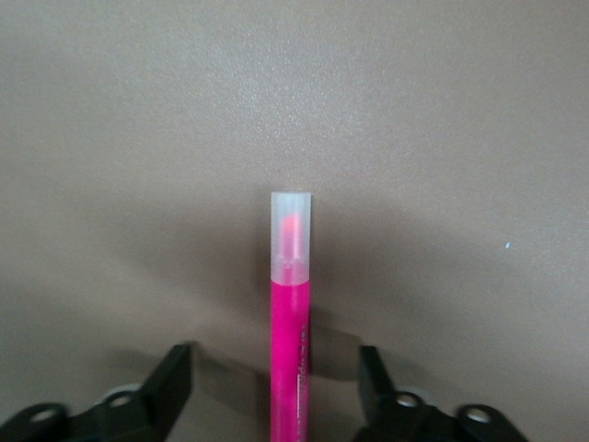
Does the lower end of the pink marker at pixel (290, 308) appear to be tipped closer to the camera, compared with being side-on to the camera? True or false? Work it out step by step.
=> Ends: lower (288, 441); upper (291, 192)
Axis, upper to lower (right, down, forward): [-0.01, 1.00, 0.08]
Result: False.
